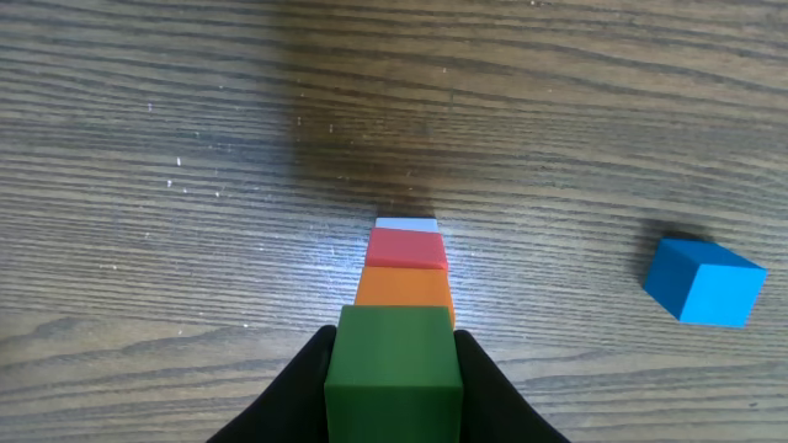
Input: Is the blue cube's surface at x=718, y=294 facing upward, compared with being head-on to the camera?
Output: no
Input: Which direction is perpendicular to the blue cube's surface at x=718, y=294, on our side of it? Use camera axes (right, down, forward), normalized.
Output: [-0.04, 0.30, -0.95]
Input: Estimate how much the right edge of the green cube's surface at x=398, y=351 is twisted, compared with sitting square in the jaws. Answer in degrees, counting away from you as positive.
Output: 0
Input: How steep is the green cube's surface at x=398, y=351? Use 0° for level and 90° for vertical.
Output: 84 degrees
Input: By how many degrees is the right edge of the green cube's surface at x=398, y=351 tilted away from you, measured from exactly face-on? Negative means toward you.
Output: 2
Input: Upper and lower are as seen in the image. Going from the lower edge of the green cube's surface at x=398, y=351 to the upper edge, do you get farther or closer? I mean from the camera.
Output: farther
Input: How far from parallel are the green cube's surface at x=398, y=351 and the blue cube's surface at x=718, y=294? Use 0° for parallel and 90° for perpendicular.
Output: 83 degrees
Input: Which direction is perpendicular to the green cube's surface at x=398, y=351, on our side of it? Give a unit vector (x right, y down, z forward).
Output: [0.02, -0.91, -0.41]
